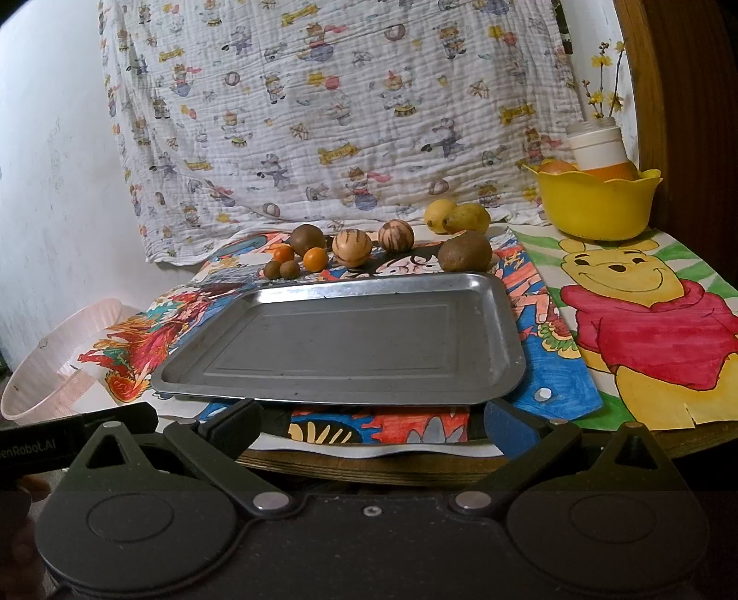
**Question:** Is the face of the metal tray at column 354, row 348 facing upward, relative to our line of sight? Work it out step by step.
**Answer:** Normal (right, down, forward): [-0.18, -0.89, -0.42]
Result: yes

